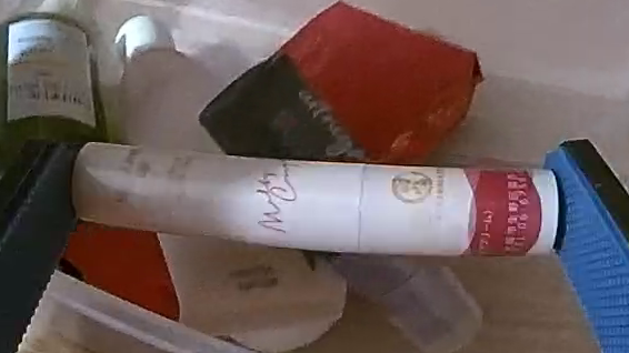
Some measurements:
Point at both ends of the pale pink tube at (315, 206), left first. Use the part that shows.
(73, 182) and (558, 211)
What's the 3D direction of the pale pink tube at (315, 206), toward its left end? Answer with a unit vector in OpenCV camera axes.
[-0.99, -0.06, 0.09]
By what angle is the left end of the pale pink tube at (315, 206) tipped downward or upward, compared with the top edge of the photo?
Up by 3 deg
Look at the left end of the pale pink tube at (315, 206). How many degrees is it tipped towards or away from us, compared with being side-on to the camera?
Away by 6 deg
